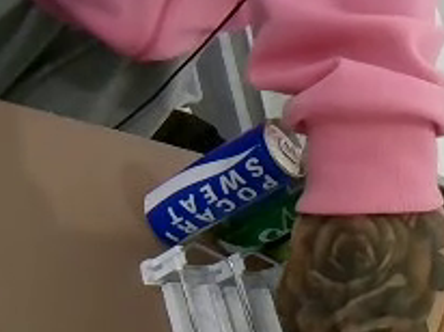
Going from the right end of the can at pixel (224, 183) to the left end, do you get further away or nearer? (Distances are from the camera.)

Further away

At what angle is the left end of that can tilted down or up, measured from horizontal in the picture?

29 deg down

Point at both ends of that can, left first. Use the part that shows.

(150, 227) and (300, 142)

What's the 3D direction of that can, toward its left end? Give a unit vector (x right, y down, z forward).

x=-0.76, y=0.42, z=0.49

